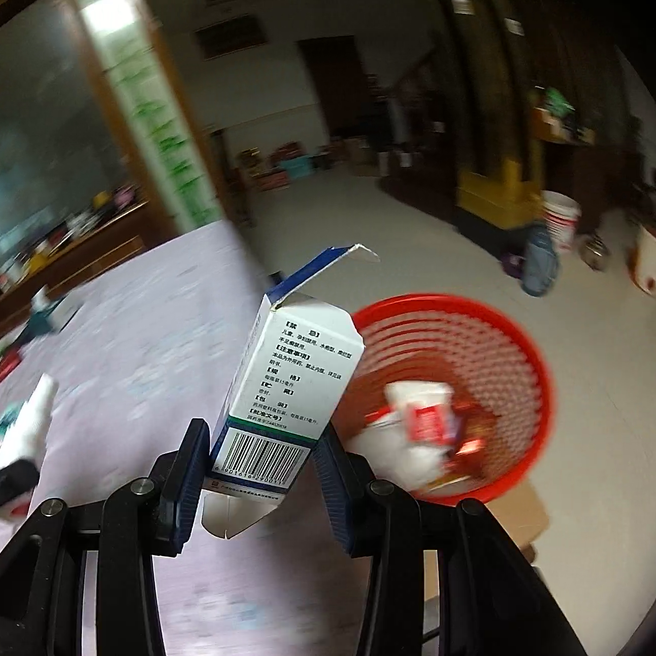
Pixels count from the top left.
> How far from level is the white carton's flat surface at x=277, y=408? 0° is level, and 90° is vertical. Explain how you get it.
Normal (right, down, forward): [0.26, 0.24, -0.94]
Up: [-0.21, -0.75, -0.63]
Result: 69 degrees.
